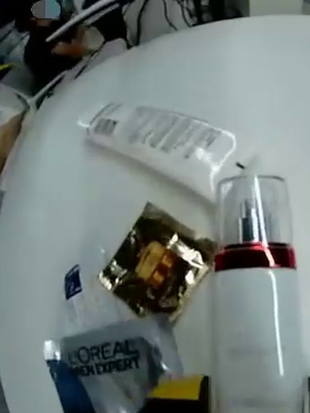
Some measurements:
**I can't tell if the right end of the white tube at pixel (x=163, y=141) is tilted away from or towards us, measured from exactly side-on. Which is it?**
Towards

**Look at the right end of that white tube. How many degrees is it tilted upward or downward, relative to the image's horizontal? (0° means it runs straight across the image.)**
Down by 21°

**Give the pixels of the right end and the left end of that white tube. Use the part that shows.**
(x=242, y=176) and (x=82, y=115)

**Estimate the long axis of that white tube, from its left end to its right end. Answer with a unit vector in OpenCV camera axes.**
(0.74, 0.42, -0.52)

